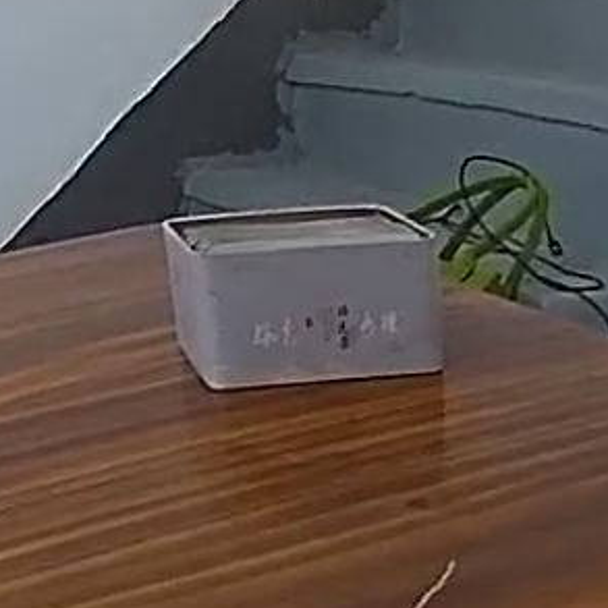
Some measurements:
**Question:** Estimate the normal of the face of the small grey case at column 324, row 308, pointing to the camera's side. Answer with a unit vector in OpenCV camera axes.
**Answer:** [0.27, 0.17, -0.95]

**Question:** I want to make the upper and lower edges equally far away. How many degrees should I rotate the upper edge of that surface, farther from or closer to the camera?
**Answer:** turn it farther from the camera by 10 degrees

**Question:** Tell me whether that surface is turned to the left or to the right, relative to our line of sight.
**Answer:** right

